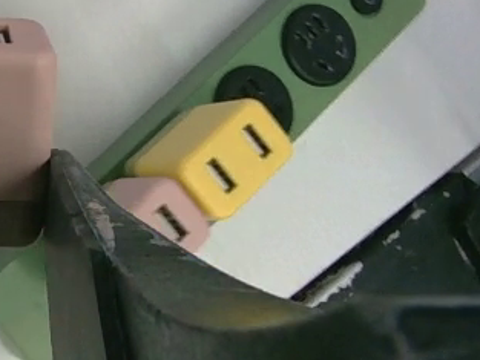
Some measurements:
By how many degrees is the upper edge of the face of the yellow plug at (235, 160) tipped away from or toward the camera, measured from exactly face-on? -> Away from the camera by 3°
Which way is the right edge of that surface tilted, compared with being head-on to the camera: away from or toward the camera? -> Away from the camera
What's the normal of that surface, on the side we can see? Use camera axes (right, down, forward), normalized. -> [0.54, -0.02, -0.84]
